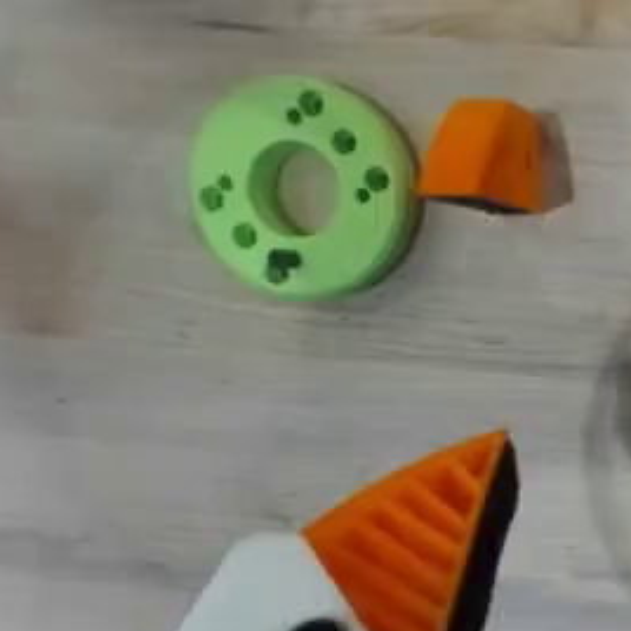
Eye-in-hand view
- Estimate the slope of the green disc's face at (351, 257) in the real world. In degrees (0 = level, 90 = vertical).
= 1 degree
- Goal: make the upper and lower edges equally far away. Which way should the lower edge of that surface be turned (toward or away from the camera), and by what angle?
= turn it toward the camera by 1 degree
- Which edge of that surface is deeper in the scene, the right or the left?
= the left edge
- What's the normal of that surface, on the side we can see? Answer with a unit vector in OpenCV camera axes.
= x=-0.45, y=0.07, z=-0.89
